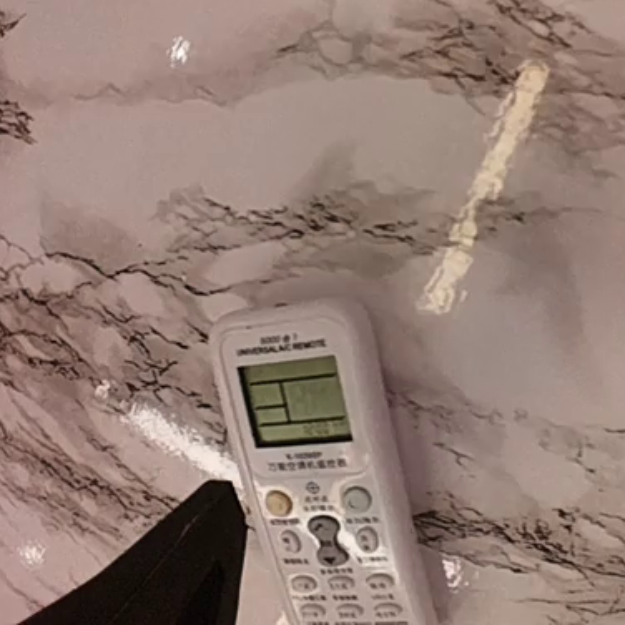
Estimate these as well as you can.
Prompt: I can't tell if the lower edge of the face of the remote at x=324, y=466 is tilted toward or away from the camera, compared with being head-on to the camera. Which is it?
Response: Away.

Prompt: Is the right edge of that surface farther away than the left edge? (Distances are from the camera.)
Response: No.

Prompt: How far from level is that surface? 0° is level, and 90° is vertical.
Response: 1 deg.

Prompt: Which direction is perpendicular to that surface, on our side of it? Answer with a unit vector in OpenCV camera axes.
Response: (-0.31, 0.14, -0.94)

